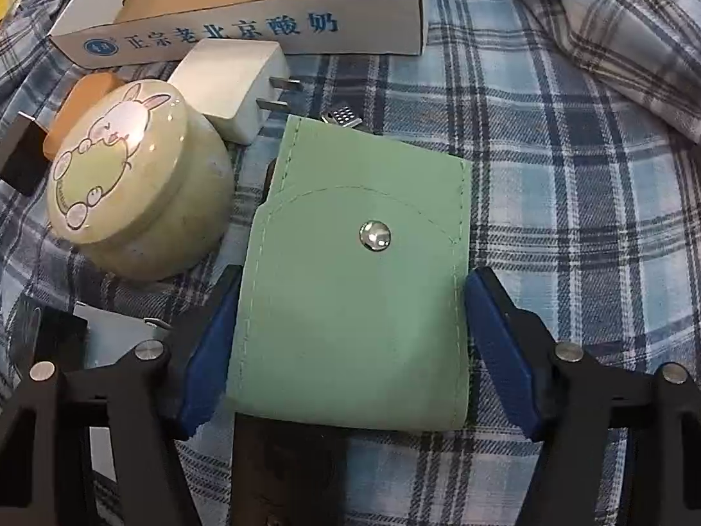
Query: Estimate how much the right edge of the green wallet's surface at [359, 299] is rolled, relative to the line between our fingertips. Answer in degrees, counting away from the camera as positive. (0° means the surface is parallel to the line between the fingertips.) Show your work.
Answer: Normal (right, down, forward): (0.05, -0.29, -0.96)
Line between the fingertips: (1.00, 0.00, -0.01)
Result: 3
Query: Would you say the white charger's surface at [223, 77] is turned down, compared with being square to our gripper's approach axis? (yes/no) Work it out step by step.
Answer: Normal (right, down, forward): (-0.16, -0.28, -0.95)
Fingers: (0.01, -0.47, 0.88)
Result: no
